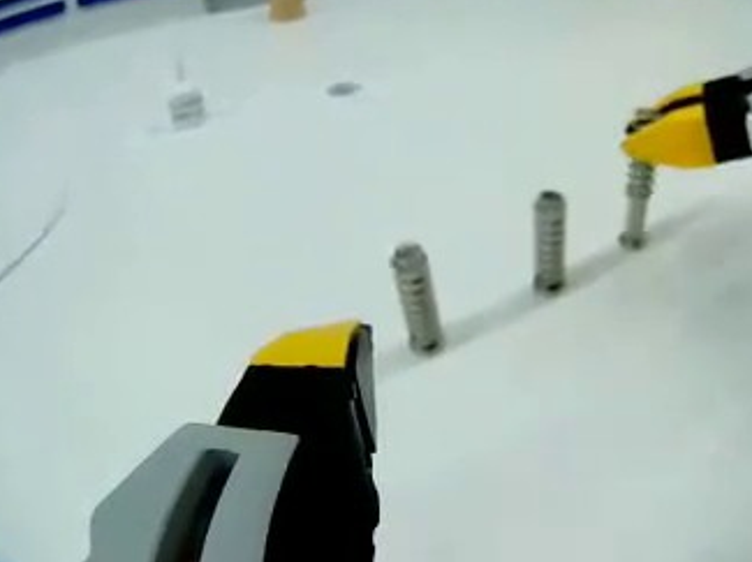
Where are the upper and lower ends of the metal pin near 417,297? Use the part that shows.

405,243 and 430,350

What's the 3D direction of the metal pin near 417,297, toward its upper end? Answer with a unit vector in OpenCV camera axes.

[-0.18, -0.74, -0.65]

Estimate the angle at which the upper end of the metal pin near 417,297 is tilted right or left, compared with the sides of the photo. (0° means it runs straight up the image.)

13 degrees left

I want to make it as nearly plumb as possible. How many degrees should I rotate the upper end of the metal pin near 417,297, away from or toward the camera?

turn it 2 degrees toward the camera

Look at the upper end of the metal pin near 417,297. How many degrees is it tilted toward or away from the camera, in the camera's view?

44 degrees toward the camera

